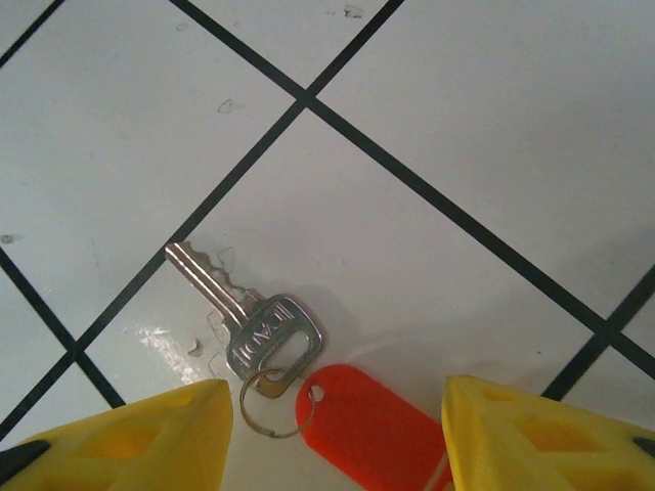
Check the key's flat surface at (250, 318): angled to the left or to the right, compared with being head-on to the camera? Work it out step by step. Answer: Normal (right, down, forward): [-0.19, -0.20, -0.96]
Result: to the left
